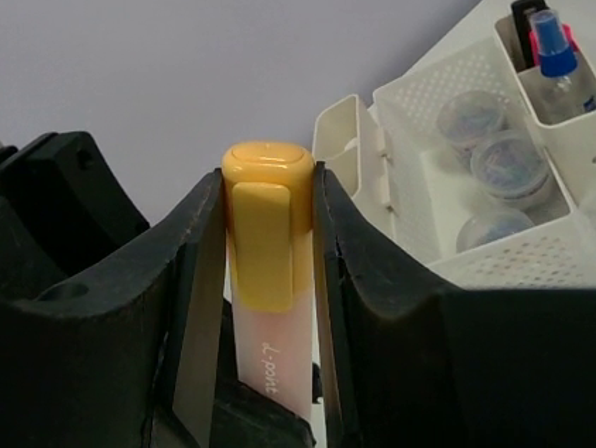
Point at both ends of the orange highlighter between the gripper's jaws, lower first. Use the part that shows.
(275, 422) and (269, 142)
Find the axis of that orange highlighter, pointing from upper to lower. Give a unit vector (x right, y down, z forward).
x=-0.01, y=0.76, z=0.65
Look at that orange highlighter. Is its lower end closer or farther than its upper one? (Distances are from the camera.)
farther
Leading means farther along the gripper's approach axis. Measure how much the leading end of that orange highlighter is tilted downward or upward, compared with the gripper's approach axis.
up by 69°
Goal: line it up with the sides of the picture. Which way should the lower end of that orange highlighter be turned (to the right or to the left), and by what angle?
turn it left by 1°
